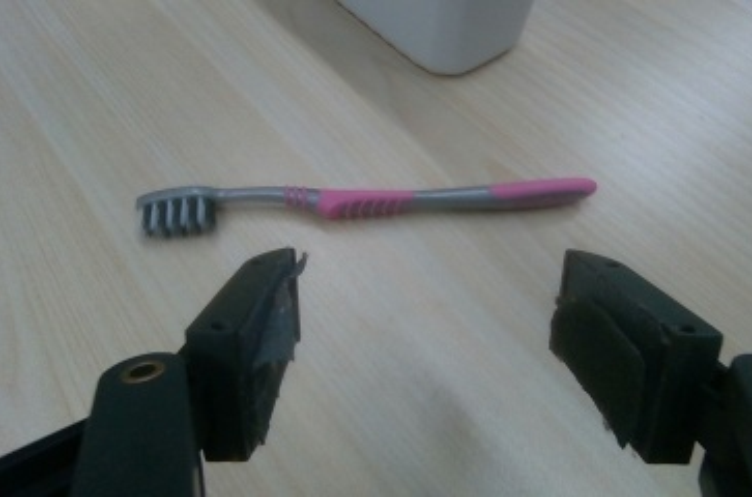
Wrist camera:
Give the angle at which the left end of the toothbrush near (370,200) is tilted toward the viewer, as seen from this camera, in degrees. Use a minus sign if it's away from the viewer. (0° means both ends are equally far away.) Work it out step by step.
Ends: left (137,204); right (595,197)
Axis, right to left (right, down, forward): [-1.00, 0.02, -0.05]
Result: 3
